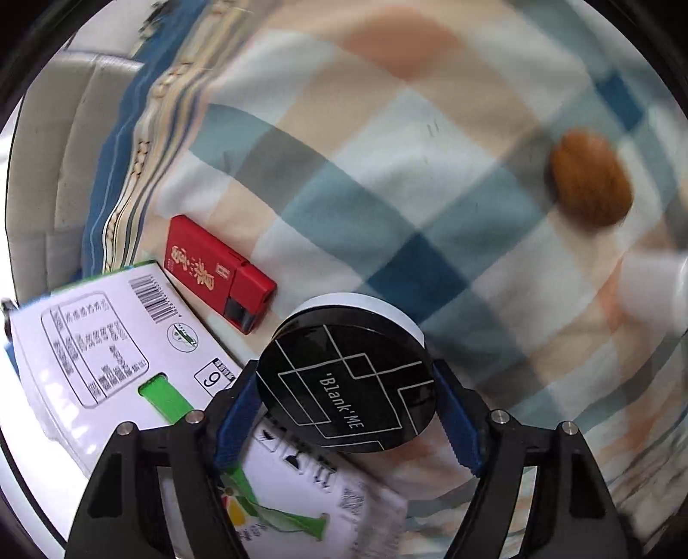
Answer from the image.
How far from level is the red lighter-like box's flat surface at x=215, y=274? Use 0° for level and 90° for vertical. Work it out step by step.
Normal (right, down, forward): x=-0.24, y=0.29, z=-0.93
Up: x=-0.23, y=0.28, z=-0.93
Result: 0 degrees
